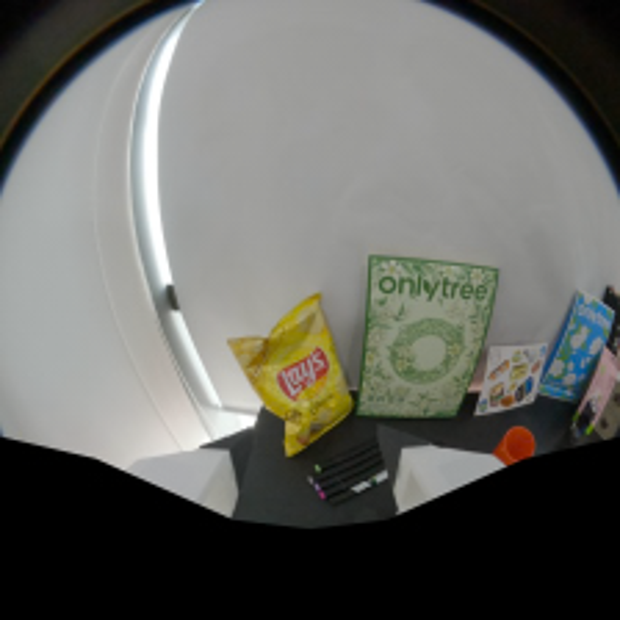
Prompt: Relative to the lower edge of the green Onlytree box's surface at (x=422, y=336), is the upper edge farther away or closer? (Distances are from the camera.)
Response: closer

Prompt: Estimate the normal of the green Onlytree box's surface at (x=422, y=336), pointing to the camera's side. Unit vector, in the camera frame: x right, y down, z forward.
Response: [-0.20, 0.35, -0.92]

